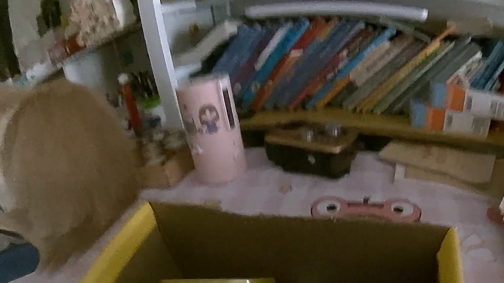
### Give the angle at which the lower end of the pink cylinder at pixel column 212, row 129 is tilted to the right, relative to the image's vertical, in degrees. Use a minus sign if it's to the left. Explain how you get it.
Ends: lower column 226, row 181; upper column 200, row 77
Result: 14

